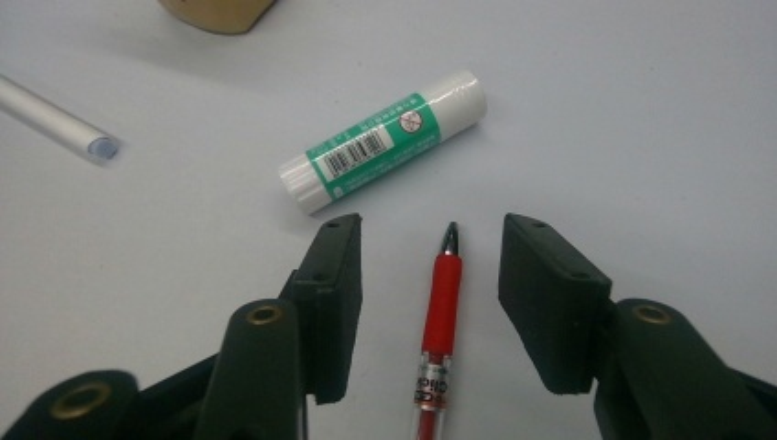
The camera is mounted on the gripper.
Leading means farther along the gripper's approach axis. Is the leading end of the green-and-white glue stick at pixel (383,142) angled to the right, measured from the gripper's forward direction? yes
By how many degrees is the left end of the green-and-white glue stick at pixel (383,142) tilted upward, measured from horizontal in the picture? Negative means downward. -29
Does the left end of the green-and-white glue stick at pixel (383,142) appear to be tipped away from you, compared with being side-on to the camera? no
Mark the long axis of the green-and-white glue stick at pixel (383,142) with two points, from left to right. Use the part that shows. (288,194) and (481,88)
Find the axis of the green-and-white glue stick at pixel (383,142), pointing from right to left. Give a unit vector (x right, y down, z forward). x=-0.86, y=0.50, z=-0.11
